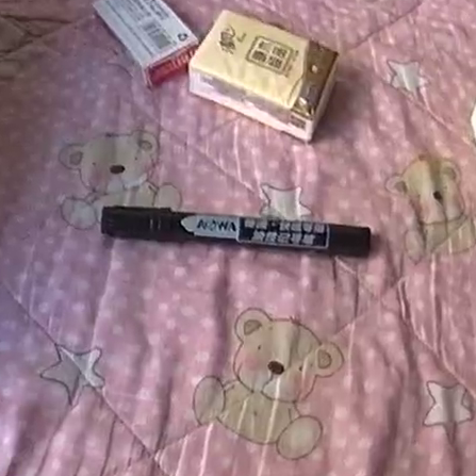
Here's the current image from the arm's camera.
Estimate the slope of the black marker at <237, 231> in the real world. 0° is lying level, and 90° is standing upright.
1°
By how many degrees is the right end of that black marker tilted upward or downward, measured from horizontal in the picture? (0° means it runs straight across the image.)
Down by 5°
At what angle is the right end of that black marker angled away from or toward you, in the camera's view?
Away by 6°
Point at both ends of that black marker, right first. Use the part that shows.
<372, 242> and <100, 220>
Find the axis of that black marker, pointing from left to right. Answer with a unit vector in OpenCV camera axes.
x=0.99, y=0.08, z=0.10
